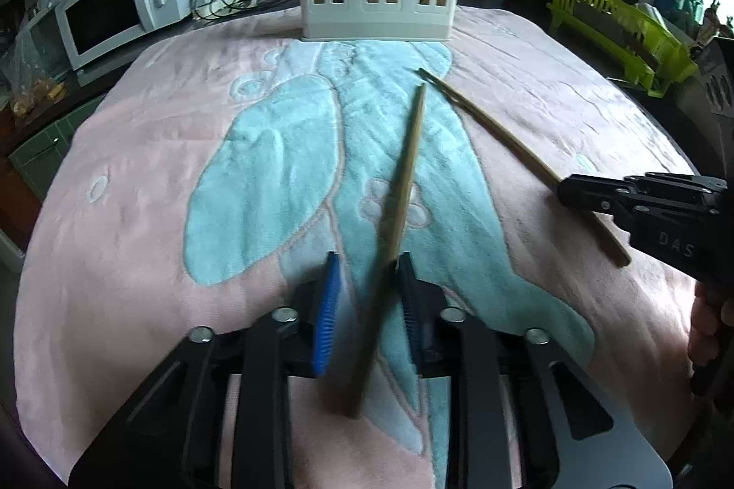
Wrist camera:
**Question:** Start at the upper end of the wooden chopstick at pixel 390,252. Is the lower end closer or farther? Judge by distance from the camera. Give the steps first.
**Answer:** Ends: lower 350,417; upper 422,83
Axis, upper to lower (right, down, forward): [-0.23, 0.86, -0.45]
Result: Closer

